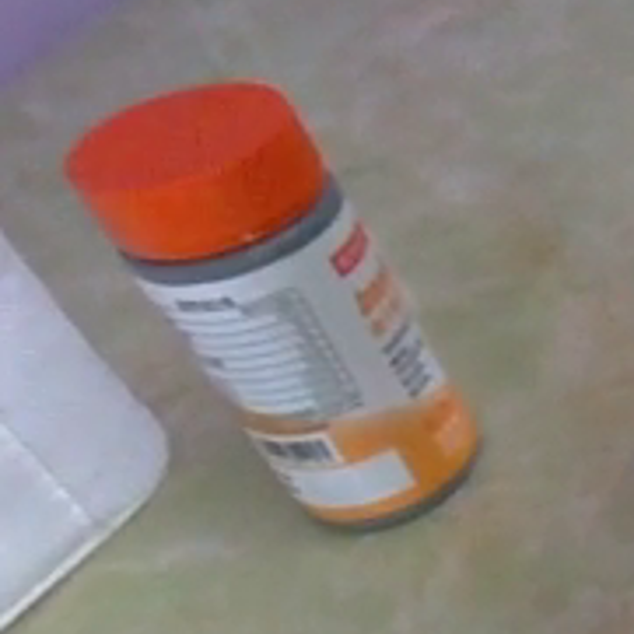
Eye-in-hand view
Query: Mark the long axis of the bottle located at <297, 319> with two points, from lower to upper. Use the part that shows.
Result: <423, 510> and <151, 99>
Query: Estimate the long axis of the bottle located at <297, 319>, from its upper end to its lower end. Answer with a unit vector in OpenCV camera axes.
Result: (0.43, 0.80, 0.42)
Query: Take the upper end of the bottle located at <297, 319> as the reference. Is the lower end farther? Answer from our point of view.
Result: yes
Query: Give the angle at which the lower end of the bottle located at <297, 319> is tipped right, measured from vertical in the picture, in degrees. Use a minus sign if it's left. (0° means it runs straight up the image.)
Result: 33
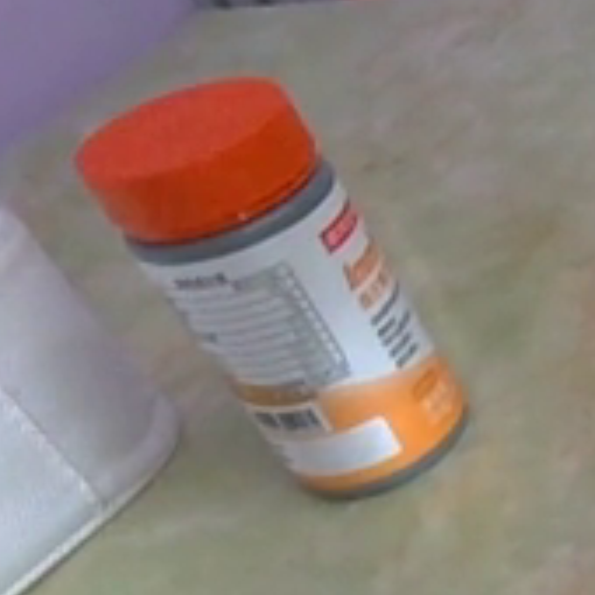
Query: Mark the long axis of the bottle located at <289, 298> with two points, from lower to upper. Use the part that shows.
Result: <405, 479> and <159, 97>
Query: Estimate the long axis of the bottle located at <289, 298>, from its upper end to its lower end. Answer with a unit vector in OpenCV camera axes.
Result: (0.44, 0.81, 0.40)
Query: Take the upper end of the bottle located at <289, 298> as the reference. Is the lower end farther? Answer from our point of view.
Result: yes
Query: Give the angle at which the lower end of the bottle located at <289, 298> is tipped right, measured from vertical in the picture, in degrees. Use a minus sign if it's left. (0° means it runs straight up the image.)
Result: 33
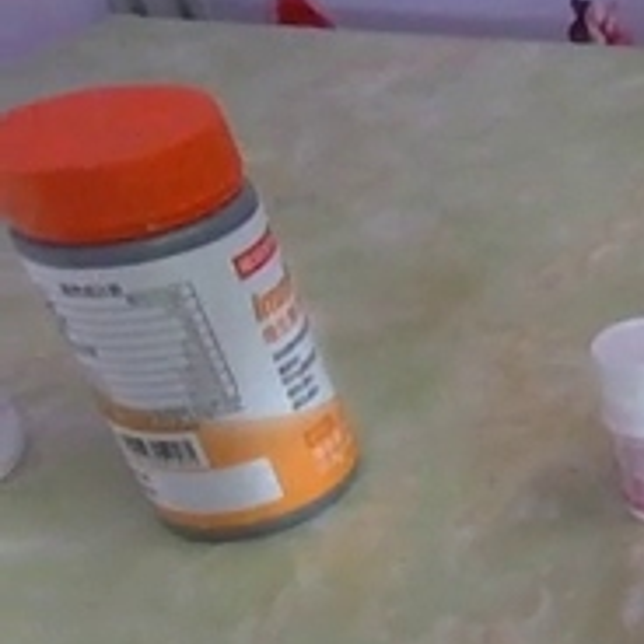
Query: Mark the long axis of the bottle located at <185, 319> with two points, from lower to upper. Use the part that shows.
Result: <269, 530> and <92, 89>
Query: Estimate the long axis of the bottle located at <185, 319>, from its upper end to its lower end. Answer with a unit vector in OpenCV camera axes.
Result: (0.24, 0.88, 0.41)
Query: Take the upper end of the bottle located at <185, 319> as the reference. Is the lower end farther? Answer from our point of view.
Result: yes
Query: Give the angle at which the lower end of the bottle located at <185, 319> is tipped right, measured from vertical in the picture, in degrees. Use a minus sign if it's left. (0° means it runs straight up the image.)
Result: 22
